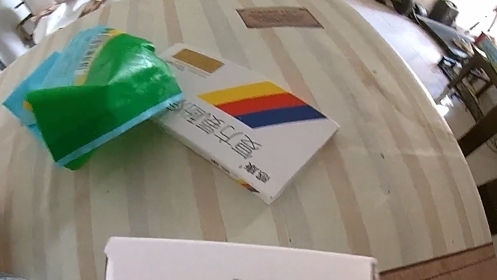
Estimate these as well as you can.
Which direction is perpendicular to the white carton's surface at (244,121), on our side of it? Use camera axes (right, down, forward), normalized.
x=0.00, y=-0.57, z=-0.82

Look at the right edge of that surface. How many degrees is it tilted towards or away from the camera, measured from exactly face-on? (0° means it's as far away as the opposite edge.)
towards by 1 degree

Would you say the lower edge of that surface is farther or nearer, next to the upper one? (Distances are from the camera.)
nearer

